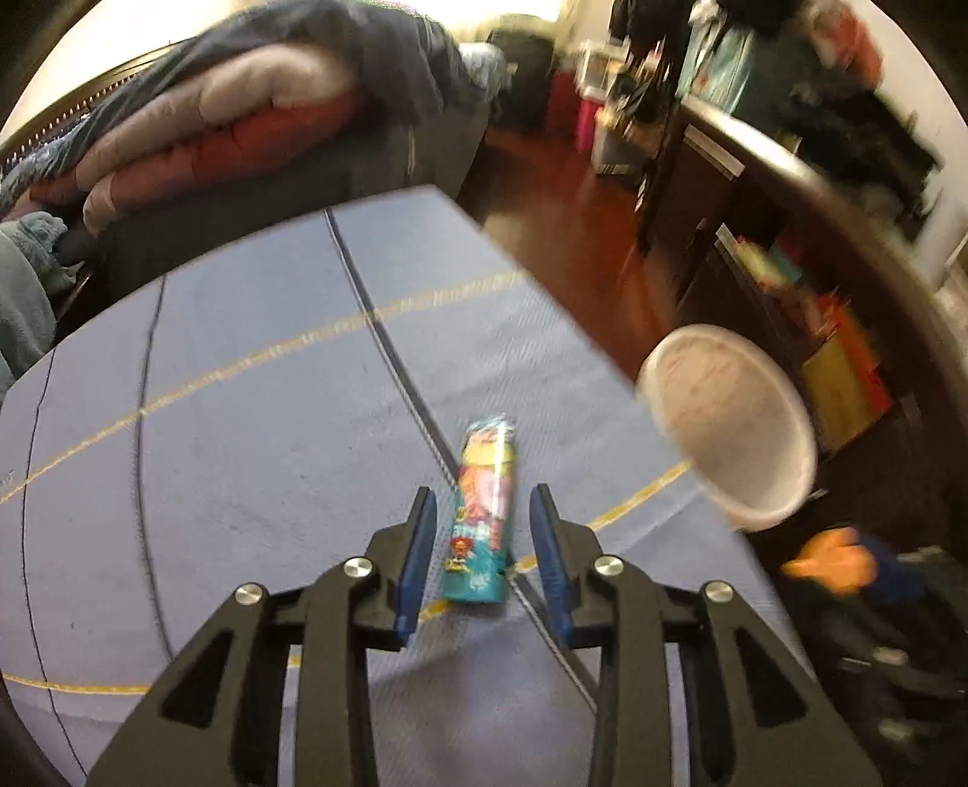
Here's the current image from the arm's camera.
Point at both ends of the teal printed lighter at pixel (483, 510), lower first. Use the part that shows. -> (472, 605) and (492, 414)
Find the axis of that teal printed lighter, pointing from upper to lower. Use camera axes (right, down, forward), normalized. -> x=-0.09, y=0.77, z=-0.63
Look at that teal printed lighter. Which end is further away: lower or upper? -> upper
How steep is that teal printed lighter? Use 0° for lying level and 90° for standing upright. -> 4°
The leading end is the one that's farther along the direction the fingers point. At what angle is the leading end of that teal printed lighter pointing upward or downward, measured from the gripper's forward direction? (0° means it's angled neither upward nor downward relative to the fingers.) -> up by 37°
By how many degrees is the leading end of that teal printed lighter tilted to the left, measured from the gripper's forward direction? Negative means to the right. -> -7
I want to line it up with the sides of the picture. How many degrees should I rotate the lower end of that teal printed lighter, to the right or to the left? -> turn it right by 6°
